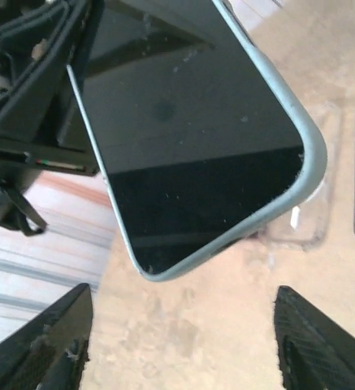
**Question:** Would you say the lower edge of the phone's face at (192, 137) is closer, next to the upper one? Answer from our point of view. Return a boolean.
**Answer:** true

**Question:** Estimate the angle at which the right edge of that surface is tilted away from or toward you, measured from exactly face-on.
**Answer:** toward by 40°

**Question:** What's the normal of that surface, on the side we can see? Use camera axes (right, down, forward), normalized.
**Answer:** x=-0.67, y=-0.07, z=-0.74

